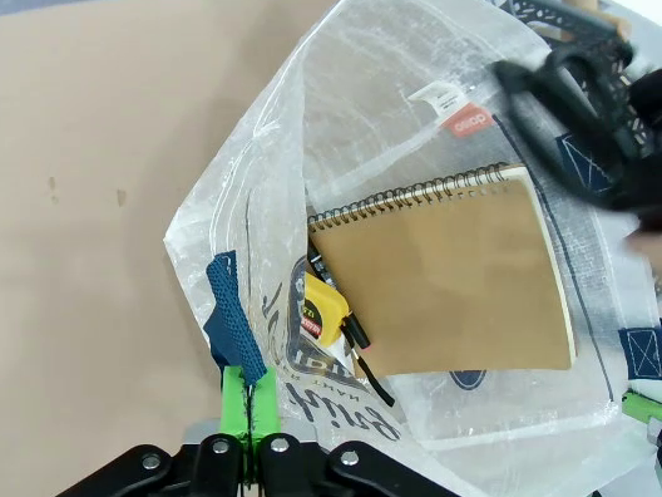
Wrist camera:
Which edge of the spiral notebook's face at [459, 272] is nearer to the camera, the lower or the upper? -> the upper edge
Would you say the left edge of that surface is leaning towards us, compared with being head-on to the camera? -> no
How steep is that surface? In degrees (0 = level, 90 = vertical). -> 66°
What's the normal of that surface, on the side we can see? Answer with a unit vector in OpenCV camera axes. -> x=-0.56, y=0.46, z=-0.69
